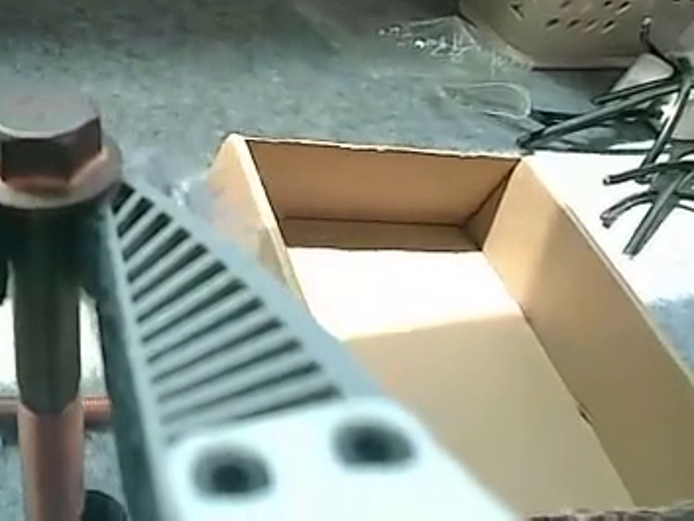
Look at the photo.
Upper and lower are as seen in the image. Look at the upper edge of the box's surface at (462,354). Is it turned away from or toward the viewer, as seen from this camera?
away

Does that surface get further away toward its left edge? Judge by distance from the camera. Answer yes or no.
no

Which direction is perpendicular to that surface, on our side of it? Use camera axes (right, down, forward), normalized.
x=0.44, y=-0.62, z=-0.65

